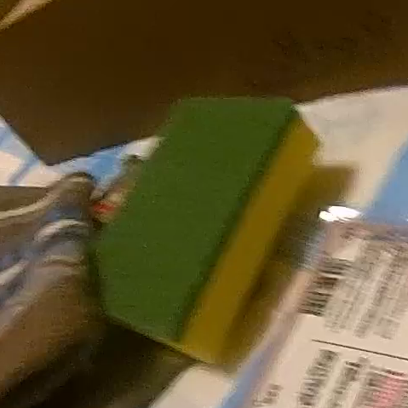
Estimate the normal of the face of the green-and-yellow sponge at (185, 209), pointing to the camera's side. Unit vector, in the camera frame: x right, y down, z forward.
x=-0.52, y=-0.53, z=-0.67
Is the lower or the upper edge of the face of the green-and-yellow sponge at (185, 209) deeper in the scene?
upper
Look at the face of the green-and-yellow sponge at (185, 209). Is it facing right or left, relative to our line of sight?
left
